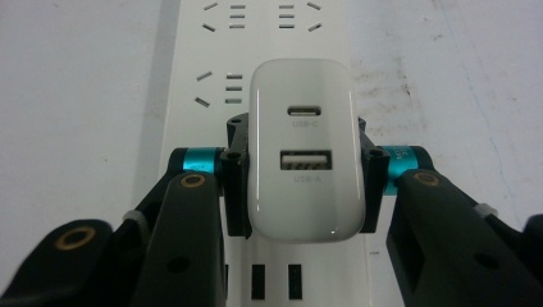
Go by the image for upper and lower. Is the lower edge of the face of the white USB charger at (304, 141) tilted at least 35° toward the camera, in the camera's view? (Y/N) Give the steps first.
Normal (right, down, forward): (-0.02, -0.25, -0.97)
Result: N
